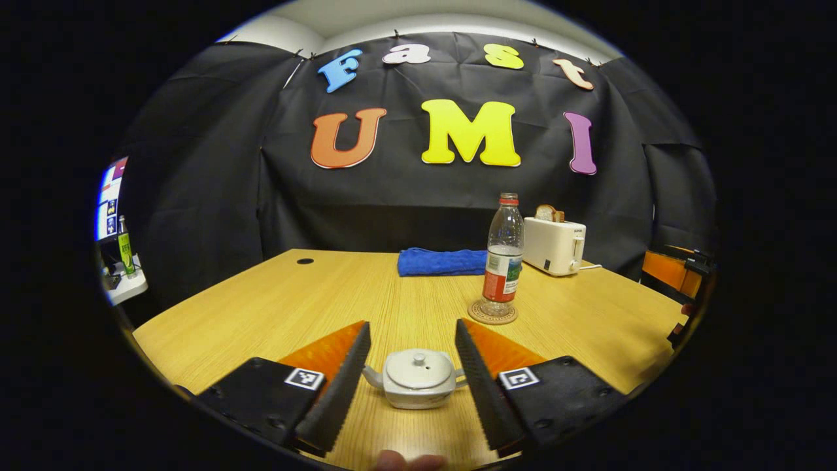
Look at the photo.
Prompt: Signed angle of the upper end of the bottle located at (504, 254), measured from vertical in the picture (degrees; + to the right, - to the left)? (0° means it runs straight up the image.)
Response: 6

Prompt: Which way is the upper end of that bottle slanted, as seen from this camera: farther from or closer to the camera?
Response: Closer

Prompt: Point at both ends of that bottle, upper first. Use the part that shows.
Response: (507, 193) and (494, 316)

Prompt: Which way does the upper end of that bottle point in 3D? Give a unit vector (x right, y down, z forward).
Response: x=0.01, y=-0.99, z=-0.13

